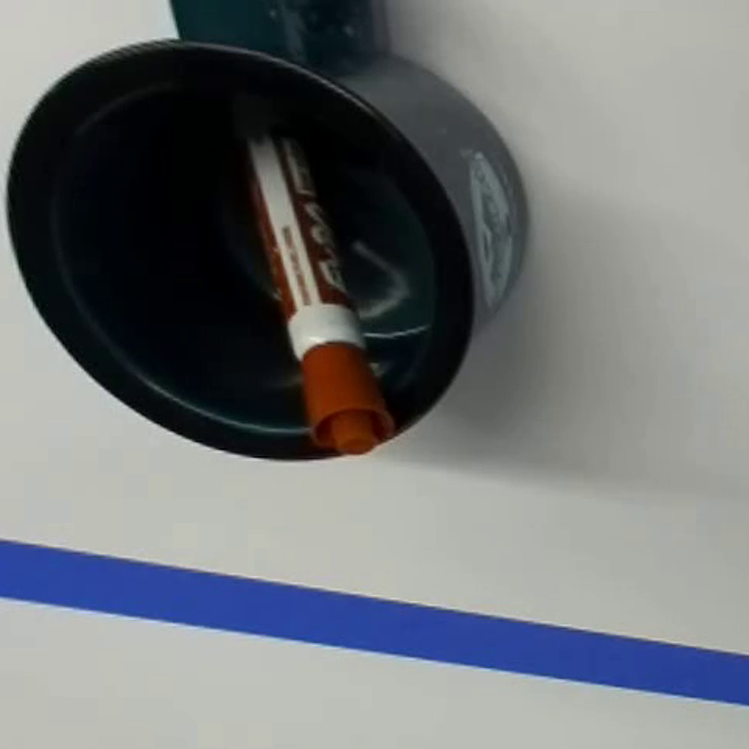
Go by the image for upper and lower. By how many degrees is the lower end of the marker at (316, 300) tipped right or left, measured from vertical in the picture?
Right by 16 degrees
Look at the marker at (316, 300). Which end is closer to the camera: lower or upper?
Lower
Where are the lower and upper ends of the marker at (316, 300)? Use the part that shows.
(361, 454) and (267, 133)
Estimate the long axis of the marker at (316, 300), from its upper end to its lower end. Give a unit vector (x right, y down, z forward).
(0.19, 0.77, -0.60)
